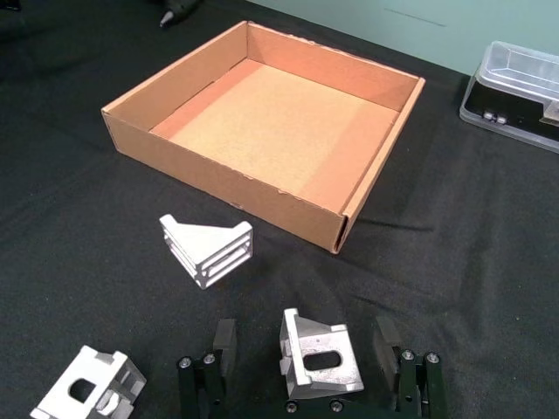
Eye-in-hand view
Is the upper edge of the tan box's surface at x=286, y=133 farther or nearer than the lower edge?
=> Farther.
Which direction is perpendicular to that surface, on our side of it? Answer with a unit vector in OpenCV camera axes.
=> (0.09, -0.63, -0.77)
